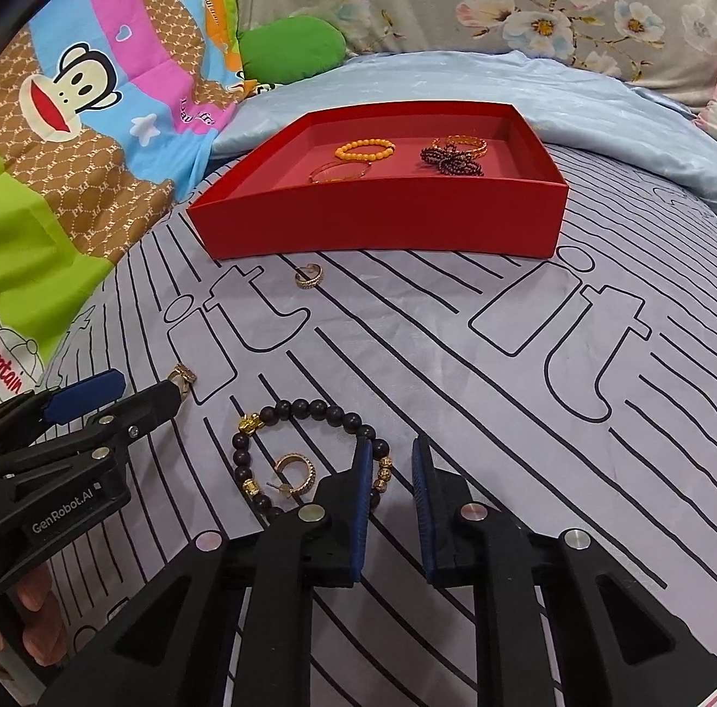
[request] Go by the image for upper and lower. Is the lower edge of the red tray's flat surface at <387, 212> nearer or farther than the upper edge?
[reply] Farther.
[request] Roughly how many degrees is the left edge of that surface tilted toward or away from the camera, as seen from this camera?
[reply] Away by 11 degrees.
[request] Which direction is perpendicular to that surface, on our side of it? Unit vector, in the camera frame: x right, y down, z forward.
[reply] (-0.21, 0.82, -0.53)
